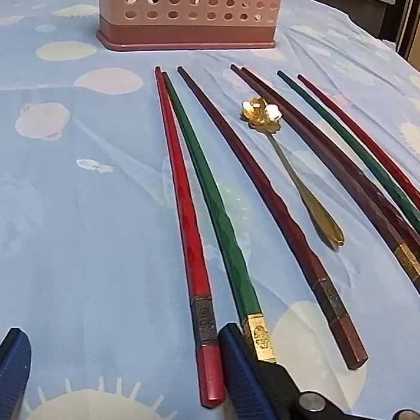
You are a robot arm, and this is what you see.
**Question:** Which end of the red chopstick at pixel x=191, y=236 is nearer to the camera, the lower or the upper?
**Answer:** lower

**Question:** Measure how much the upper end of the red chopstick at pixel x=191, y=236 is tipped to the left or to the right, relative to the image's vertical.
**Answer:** left by 10°

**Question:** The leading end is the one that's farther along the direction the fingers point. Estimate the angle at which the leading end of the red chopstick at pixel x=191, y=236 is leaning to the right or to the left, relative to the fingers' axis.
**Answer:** 0°

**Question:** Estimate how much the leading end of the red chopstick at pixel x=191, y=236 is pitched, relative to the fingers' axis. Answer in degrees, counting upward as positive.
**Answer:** 35

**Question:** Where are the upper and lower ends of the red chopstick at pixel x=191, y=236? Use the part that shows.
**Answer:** x=156, y=66 and x=214, y=407

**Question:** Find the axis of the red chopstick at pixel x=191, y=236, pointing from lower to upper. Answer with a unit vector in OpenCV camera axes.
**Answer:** x=-0.17, y=-0.72, z=0.67

